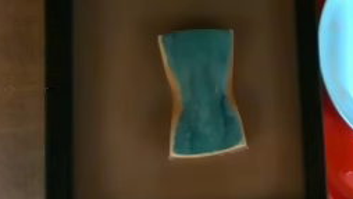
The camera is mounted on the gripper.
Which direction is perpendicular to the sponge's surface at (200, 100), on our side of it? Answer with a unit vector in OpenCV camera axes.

x=-0.03, y=-0.13, z=-0.99

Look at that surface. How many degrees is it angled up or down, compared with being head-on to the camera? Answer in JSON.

{"direction": "up", "degrees": 7}

